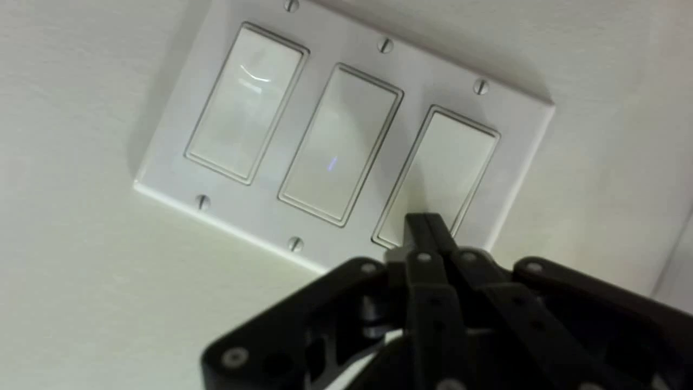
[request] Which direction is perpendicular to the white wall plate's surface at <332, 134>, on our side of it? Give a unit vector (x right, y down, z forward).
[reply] x=-0.02, y=0.01, z=-1.00
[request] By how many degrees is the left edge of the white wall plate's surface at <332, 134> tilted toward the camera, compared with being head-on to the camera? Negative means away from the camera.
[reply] -3
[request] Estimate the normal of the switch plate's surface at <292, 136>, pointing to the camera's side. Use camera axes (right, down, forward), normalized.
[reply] x=-0.02, y=0.01, z=-1.00
